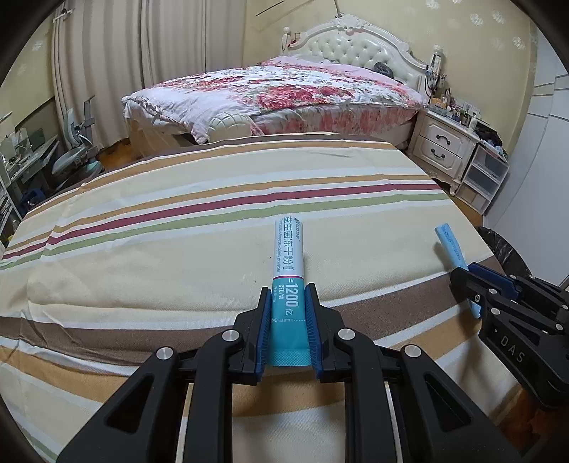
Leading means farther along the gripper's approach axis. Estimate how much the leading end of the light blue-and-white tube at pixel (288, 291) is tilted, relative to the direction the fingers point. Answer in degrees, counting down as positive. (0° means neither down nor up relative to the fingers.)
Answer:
-35
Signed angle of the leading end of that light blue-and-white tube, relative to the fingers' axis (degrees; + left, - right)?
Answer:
-1
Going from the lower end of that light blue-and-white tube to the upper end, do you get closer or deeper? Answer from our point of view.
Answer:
deeper
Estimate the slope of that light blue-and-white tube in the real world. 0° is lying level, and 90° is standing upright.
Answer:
1°
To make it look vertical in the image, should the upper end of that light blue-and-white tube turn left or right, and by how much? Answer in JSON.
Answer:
{"turn": "none", "degrees": 0}
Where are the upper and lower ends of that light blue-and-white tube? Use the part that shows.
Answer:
(288, 215) and (288, 365)
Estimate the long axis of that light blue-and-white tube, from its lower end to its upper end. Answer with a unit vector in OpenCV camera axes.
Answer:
(0.01, -0.75, 0.66)
